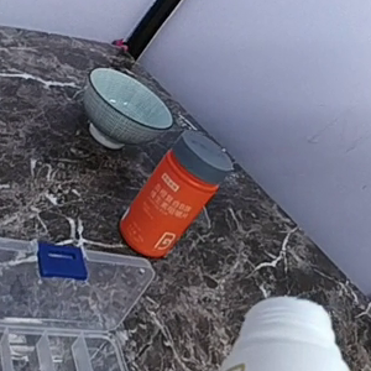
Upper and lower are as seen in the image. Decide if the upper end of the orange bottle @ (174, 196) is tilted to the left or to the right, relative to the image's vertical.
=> Right.
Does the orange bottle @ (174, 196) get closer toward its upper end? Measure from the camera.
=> Yes.
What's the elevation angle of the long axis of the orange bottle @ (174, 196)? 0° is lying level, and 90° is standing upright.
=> 88°.
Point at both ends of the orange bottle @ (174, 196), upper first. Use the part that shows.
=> (216, 144) and (134, 250)
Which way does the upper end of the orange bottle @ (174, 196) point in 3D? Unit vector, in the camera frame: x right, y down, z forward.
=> [0.56, -0.72, -0.40]
